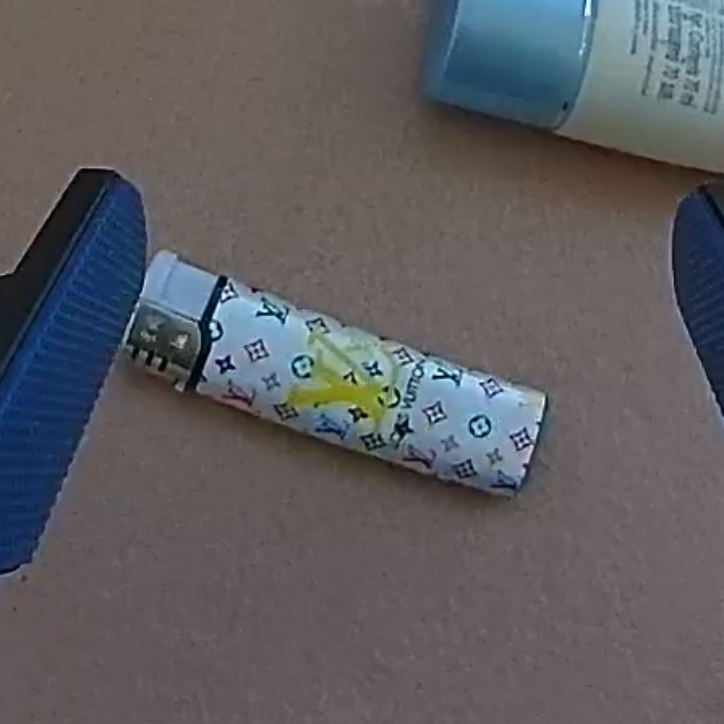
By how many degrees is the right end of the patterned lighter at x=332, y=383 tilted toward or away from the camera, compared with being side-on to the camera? Away by 6 degrees
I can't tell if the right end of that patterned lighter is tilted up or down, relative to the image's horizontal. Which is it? Down
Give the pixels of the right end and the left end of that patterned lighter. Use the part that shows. x=535, y=450 and x=134, y=302
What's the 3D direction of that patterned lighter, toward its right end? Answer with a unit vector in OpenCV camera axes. [0.93, 0.35, 0.11]
